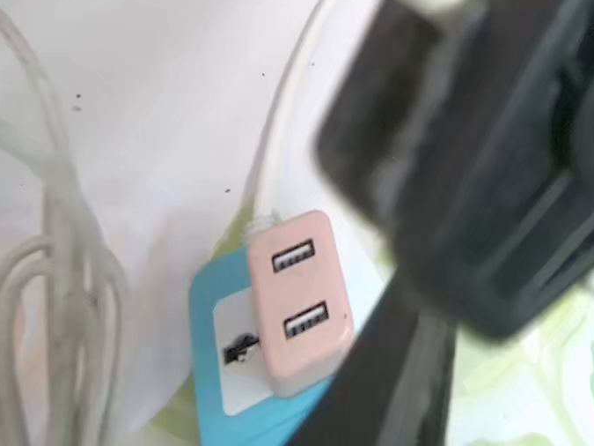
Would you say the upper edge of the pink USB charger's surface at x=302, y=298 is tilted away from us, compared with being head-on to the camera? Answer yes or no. Yes.
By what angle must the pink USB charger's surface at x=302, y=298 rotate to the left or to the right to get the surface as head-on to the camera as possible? Turn it to the right by 6 degrees.
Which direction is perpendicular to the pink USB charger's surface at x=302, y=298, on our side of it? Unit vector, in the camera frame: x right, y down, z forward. [-0.11, -0.24, -0.96]
